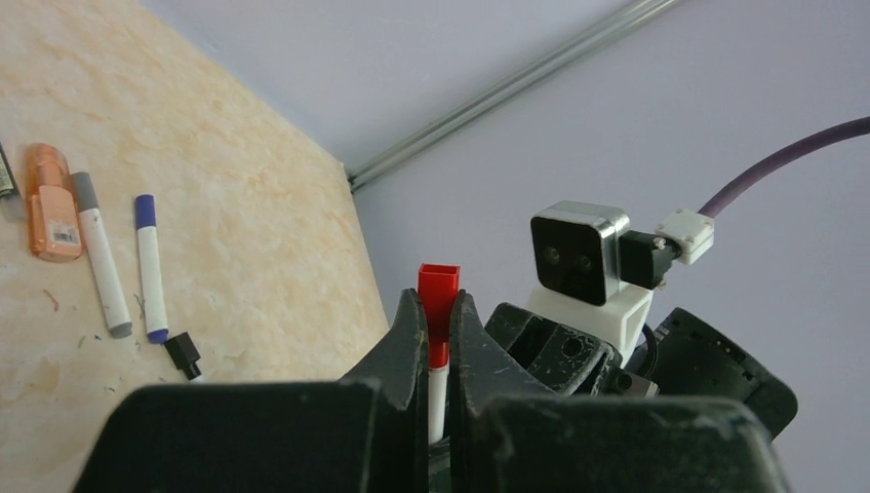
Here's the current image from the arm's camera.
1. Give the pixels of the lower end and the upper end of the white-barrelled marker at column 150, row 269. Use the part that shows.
column 157, row 344 and column 143, row 194
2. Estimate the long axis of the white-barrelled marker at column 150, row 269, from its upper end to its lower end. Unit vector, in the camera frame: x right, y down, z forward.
[0.34, 0.84, -0.41]
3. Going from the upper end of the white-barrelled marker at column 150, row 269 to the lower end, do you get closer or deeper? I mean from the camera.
closer
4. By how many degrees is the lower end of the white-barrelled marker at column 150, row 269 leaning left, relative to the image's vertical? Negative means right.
-5
